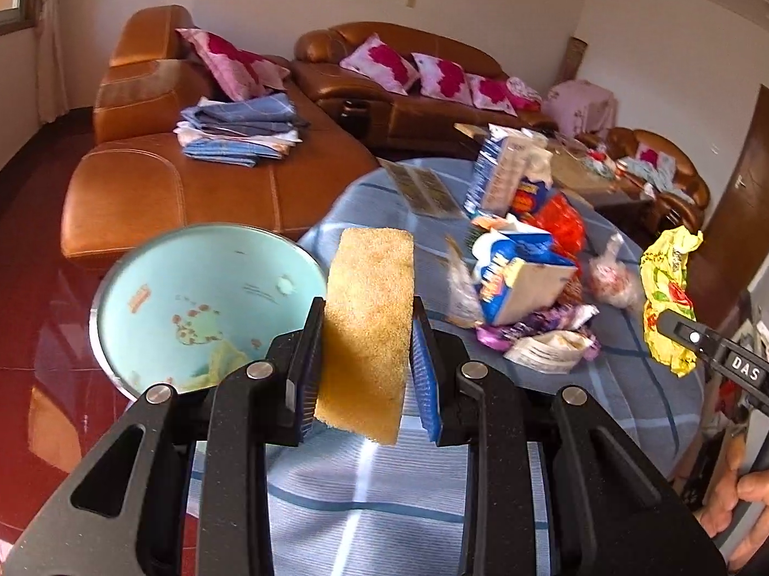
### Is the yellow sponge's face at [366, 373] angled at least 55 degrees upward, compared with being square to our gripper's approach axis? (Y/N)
N

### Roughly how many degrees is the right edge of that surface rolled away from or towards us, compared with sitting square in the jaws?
Towards by 3 degrees.

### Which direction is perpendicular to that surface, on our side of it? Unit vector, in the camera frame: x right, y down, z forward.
x=0.01, y=-0.19, z=-0.98

